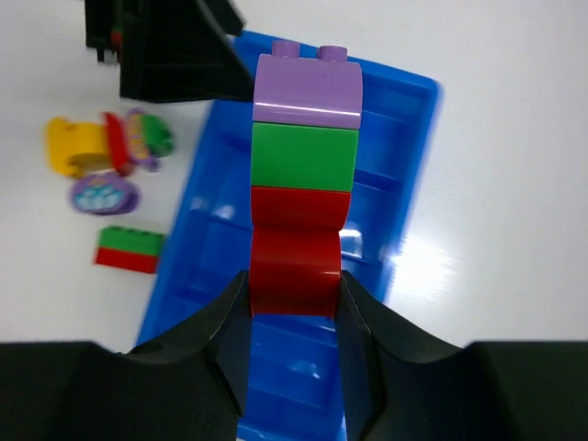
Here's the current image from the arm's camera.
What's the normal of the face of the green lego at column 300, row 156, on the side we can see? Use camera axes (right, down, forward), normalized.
x=0.02, y=0.47, z=-0.88
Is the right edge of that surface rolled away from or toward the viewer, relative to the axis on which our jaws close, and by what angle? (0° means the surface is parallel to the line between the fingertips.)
Away by 1°
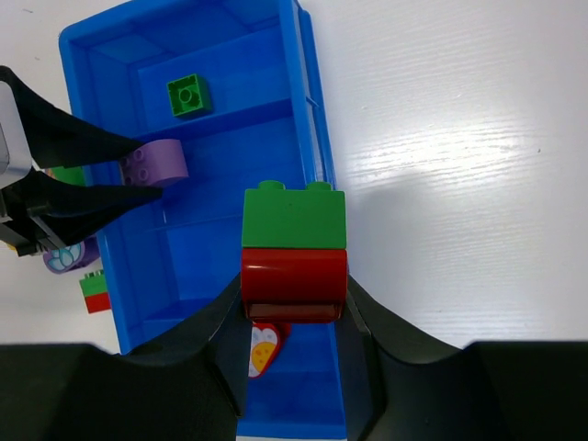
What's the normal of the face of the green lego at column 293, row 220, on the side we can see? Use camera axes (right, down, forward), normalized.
x=0.02, y=-0.31, z=-0.95
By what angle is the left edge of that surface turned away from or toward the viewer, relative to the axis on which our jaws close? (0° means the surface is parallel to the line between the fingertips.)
Toward by 2°
